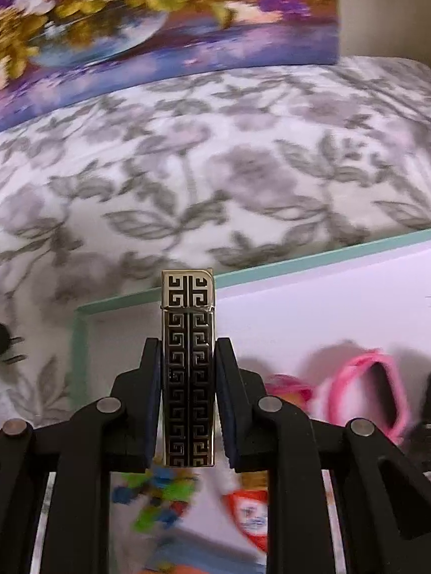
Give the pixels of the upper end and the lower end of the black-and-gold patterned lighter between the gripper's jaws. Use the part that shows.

[189, 269] and [185, 469]

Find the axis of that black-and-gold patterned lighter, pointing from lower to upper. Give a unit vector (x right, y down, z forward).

x=0.01, y=-1.00, z=0.10

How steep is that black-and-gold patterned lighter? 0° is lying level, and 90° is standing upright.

15 deg

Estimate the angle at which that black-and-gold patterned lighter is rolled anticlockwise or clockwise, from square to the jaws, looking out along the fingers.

1 deg clockwise

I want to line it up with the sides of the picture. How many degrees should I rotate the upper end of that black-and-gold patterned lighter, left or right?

turn it 1 deg left

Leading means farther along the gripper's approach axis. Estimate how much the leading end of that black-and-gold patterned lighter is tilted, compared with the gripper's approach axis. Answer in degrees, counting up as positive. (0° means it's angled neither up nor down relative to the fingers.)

66

